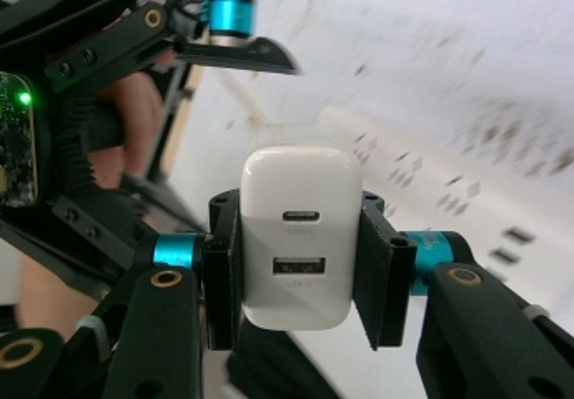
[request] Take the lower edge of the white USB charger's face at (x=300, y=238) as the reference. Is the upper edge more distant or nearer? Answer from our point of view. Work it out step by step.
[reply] Normal (right, down, forward): (0.04, 0.26, -0.96)
Result: Nearer
